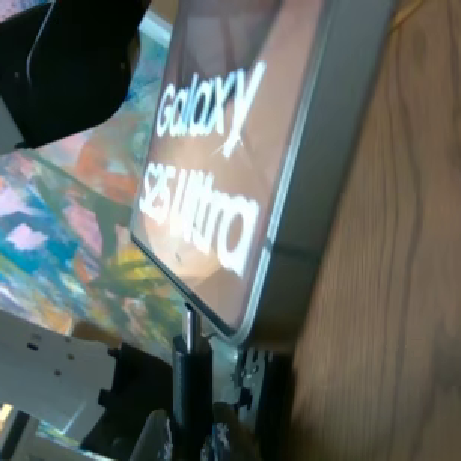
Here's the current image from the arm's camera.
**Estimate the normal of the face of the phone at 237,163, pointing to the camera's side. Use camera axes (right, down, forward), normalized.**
(-0.90, -0.21, -0.39)

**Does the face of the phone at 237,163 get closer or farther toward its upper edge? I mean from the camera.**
Farther.

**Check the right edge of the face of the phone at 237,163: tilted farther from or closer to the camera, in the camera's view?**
Closer to the camera.

